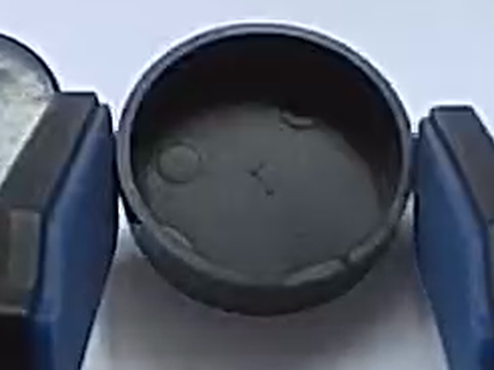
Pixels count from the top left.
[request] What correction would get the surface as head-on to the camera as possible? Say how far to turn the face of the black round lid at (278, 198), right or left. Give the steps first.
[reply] Normal (right, down, forward): (-0.01, 0.15, -0.99)
Result: turn it 1° left
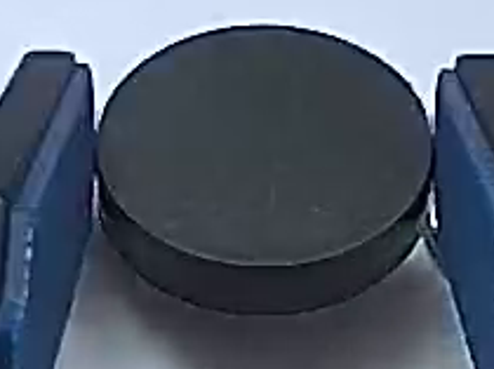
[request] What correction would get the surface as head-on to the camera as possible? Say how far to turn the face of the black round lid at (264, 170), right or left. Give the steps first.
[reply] Normal (right, down, forward): (0.00, -0.42, -0.91)
Result: turn it 1° left
